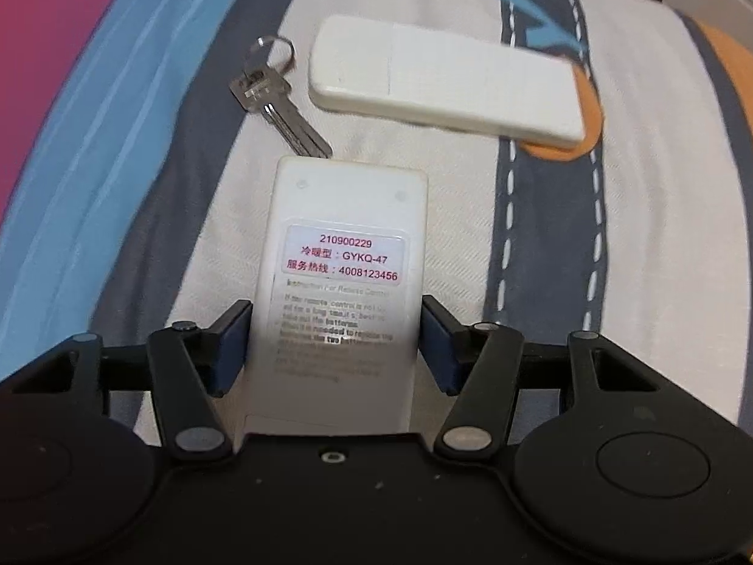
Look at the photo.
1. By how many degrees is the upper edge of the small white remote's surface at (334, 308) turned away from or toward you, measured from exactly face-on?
6 deg away from me
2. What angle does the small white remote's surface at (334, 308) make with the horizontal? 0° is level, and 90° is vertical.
6 deg
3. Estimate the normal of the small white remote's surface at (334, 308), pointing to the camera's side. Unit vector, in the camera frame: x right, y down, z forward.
x=0.08, y=-0.17, z=-0.98
